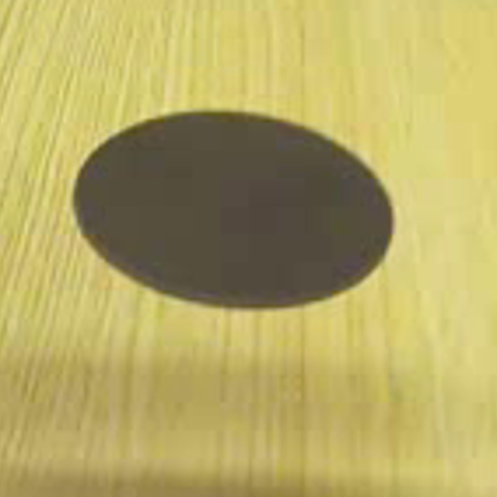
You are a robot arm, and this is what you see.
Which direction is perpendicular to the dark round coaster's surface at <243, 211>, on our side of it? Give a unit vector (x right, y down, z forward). [0.11, -0.73, -0.67]
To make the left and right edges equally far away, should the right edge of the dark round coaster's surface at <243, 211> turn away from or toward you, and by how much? turn it 9 degrees toward me
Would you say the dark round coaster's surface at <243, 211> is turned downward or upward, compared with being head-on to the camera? upward
